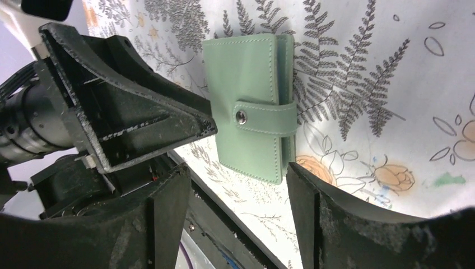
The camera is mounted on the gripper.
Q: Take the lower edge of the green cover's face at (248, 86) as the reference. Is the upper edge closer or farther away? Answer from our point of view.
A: Closer
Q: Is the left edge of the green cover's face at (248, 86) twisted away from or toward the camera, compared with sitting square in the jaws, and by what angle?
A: 43° away from the camera
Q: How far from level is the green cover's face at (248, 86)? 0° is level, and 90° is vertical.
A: 3°
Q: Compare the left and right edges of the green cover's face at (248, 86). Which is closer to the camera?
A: The right edge
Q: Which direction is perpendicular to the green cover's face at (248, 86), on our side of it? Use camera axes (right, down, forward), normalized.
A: (-0.70, 0.32, -0.64)
